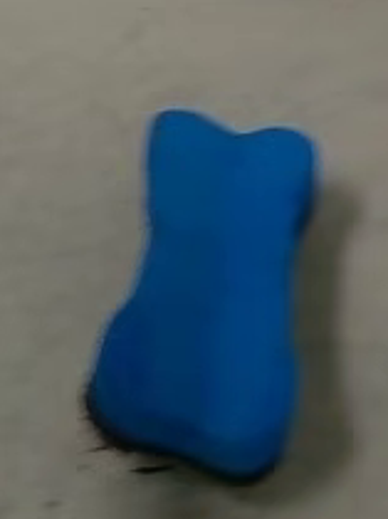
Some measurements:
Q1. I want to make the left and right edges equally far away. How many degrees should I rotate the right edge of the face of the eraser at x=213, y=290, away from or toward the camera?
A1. turn it 6° toward the camera

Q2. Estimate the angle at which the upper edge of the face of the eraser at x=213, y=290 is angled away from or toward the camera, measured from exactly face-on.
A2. 36° away from the camera

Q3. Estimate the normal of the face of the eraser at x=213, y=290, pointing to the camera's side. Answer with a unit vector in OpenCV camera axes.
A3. [0.07, -0.61, -0.79]

